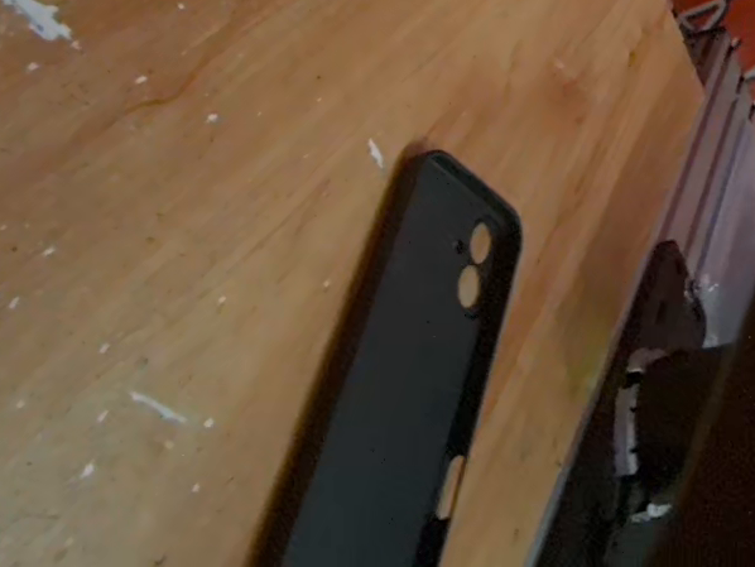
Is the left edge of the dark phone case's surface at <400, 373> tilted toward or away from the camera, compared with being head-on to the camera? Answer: Toward the camera.
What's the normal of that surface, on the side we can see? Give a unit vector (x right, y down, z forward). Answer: x=0.78, y=-0.07, z=-0.62
